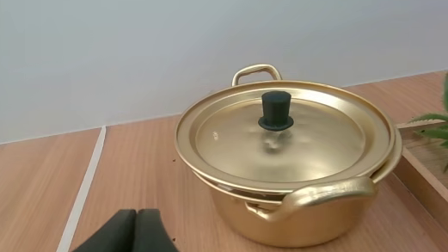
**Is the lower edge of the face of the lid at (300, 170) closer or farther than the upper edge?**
closer

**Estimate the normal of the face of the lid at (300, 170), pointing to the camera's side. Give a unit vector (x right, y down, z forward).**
(-0.09, -0.87, -0.49)

